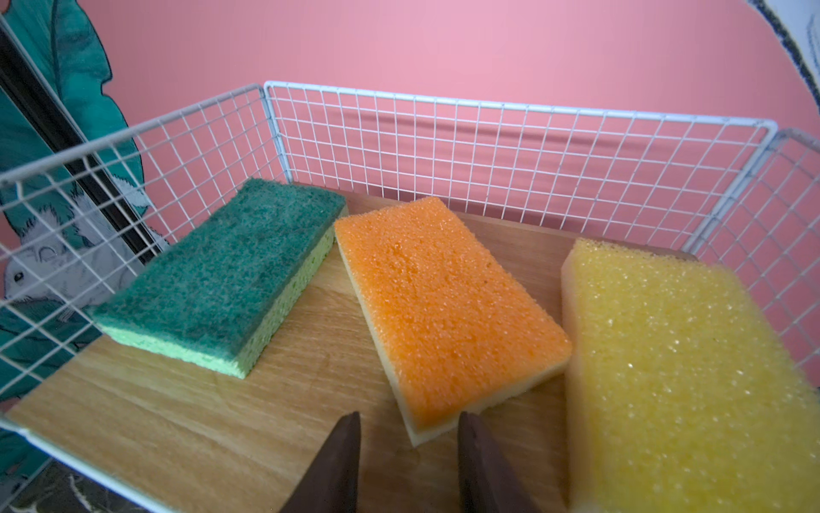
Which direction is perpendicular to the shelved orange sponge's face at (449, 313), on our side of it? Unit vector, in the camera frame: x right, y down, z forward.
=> [0.02, -0.74, -0.67]
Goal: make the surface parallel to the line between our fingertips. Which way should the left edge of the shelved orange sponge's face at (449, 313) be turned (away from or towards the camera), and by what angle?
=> 0°
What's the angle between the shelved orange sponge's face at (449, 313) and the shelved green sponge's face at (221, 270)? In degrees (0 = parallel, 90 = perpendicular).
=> 0°
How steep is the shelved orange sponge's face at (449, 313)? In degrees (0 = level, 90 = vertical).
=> 1°
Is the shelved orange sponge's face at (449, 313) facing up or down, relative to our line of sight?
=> up
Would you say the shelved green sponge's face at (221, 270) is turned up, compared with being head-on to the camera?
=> yes
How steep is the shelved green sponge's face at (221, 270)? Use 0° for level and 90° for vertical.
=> 1°
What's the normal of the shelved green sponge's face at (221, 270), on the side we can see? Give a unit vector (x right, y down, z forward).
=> [0.02, -0.74, -0.67]
